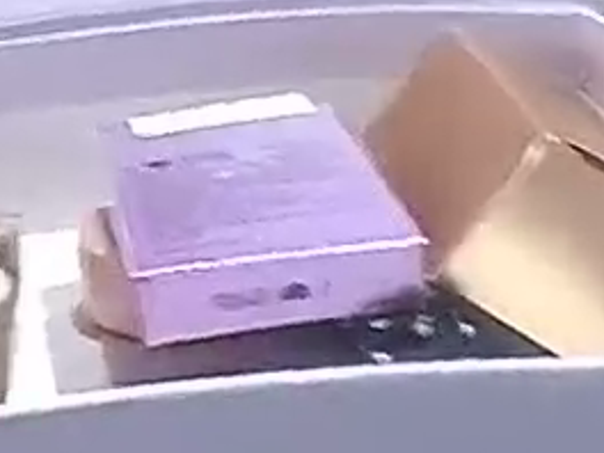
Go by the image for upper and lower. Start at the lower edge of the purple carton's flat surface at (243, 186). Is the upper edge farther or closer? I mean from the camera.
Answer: Farther
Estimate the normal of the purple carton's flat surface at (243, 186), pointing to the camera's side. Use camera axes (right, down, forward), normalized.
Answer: x=-0.03, y=-0.91, z=-0.40
